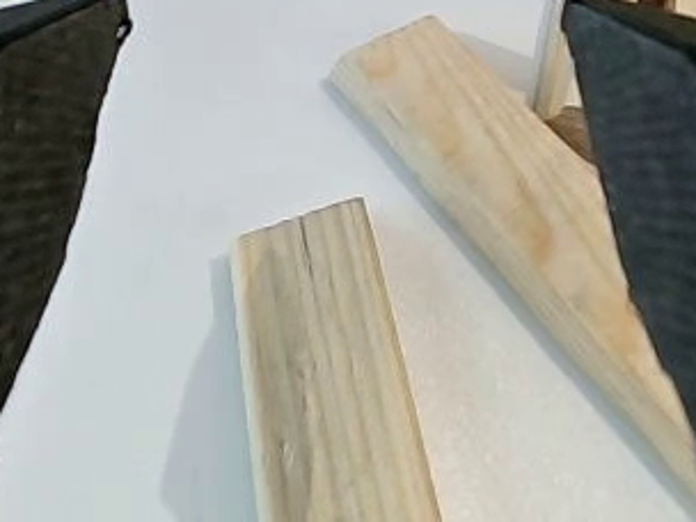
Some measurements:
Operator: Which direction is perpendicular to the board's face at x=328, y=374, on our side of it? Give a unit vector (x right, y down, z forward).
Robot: [0.12, -0.30, -0.95]
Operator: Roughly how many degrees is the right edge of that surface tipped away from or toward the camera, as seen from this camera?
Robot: Away from the camera by 6°.
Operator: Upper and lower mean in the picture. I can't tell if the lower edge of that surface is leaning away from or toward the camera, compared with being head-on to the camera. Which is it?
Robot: Toward the camera.
